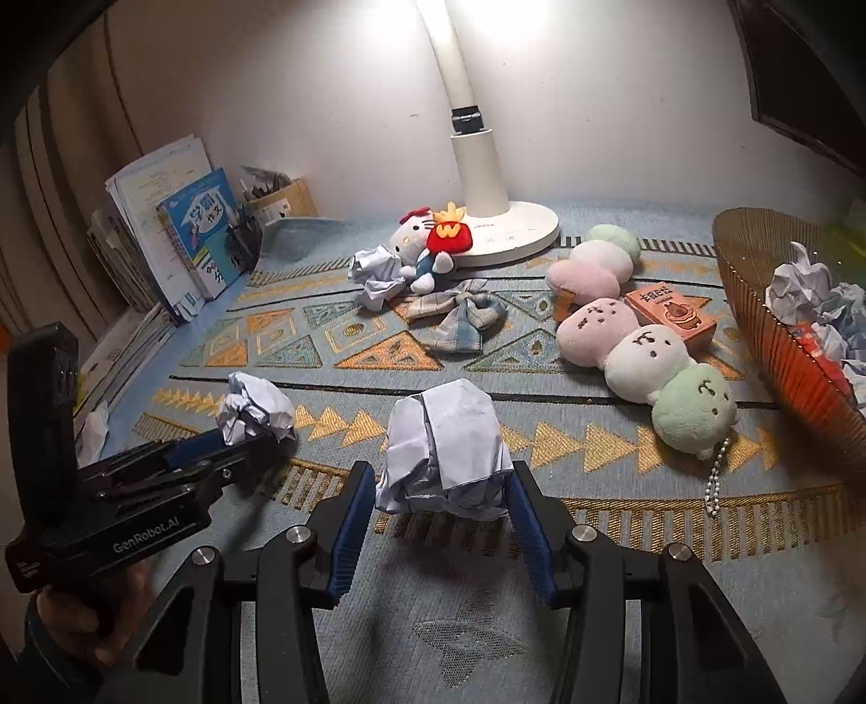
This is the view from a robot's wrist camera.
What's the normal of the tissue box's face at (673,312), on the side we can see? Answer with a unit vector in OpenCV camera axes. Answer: [-0.25, -0.74, -0.63]
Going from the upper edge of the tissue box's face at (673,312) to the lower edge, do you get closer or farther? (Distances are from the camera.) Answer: Closer.
